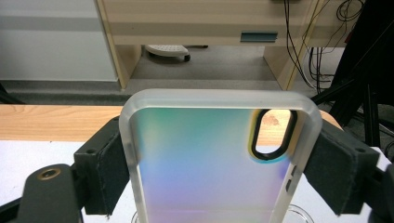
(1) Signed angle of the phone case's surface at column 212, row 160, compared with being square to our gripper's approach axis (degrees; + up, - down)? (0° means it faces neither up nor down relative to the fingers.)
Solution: -12
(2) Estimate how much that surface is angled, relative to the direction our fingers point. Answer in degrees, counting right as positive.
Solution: 0
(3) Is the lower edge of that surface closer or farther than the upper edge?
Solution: farther
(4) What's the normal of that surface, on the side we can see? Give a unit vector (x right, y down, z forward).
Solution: (0.01, 0.49, -0.87)
